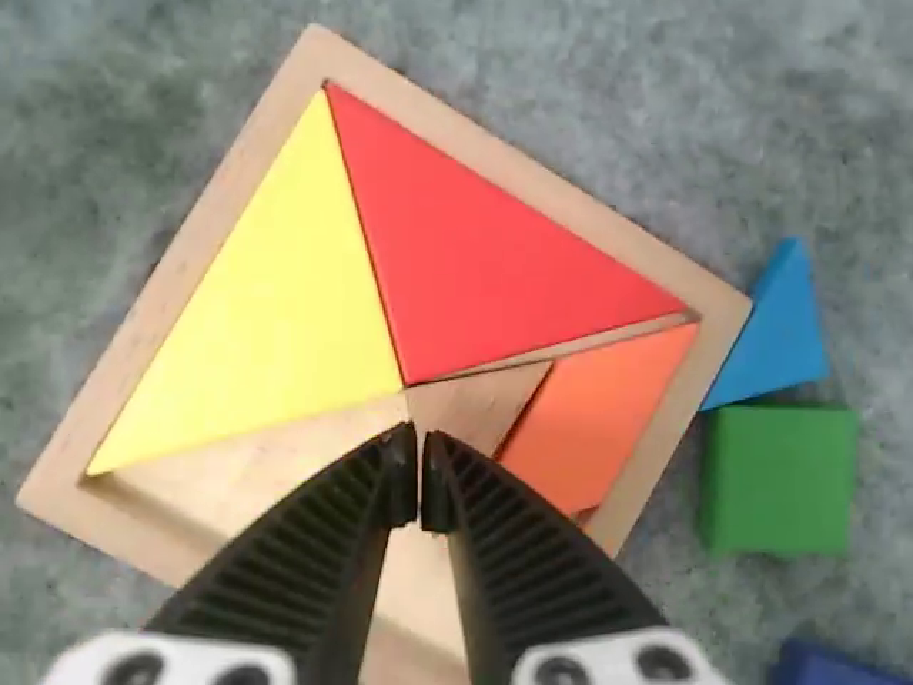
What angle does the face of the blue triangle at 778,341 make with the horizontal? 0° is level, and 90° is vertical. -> 2°
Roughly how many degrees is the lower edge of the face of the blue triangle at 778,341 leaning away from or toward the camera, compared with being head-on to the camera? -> 2° away
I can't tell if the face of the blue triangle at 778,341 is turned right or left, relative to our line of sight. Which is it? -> right
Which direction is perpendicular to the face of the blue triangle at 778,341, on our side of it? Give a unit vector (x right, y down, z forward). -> (0.13, 0.03, -0.99)
